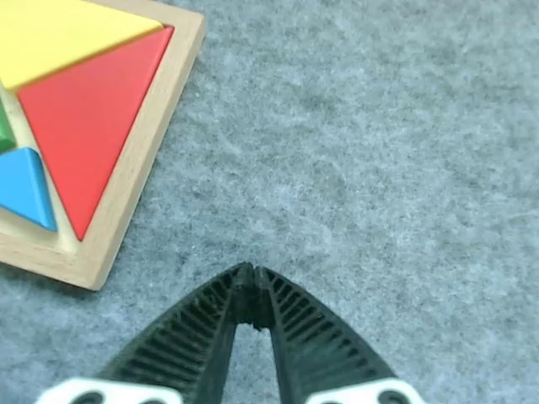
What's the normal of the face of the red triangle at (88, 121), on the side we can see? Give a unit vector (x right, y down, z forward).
(0.03, -0.22, -0.97)
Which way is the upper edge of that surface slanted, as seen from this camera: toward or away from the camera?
away
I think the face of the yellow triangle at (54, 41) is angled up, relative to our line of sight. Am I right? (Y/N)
Y
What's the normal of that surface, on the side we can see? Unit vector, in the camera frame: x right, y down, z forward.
(0.02, -0.24, -0.97)
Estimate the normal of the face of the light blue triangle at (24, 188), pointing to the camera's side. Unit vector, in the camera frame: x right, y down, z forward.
(0.00, -0.22, -0.97)
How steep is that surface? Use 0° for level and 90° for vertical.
1°
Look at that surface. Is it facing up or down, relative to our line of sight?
up
